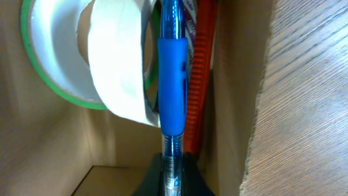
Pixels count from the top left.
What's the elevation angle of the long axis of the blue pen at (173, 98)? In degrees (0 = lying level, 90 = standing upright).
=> 5°
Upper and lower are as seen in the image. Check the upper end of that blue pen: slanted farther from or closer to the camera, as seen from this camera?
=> Closer
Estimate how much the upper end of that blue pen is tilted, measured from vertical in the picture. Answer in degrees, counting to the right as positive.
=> 0
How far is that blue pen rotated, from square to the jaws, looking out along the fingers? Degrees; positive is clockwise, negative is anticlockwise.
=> 0
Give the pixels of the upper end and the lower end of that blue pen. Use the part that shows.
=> (173, 0) and (172, 195)
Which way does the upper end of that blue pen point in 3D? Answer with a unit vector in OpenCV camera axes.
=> x=0.01, y=-0.97, z=-0.24
